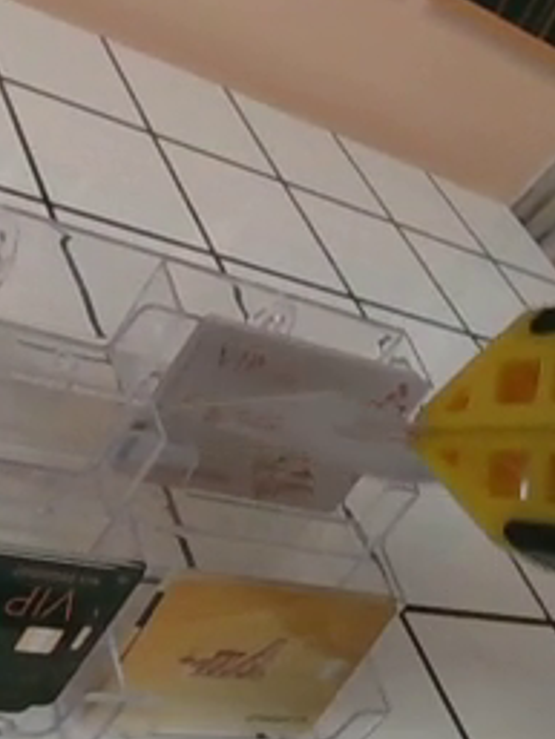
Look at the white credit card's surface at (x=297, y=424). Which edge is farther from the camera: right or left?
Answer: the right edge
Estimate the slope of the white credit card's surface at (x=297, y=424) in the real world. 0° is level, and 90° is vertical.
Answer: 77°
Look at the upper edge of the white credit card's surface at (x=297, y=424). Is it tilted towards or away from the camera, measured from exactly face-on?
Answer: towards the camera
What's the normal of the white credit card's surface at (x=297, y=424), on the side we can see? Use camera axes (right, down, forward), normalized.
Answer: (0.38, 0.53, -0.76)
